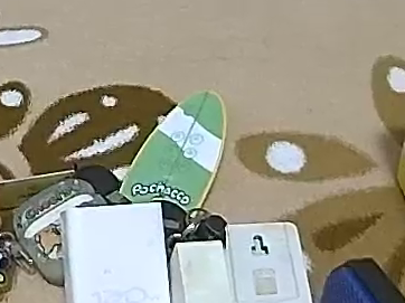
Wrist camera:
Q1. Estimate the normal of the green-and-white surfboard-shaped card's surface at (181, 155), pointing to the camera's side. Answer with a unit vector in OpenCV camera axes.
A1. [-0.13, -0.67, -0.73]

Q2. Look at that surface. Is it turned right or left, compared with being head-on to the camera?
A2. left

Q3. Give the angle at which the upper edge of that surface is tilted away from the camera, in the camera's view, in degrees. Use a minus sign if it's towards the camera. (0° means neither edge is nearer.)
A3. 42

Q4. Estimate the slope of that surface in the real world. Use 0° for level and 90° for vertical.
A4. 11°

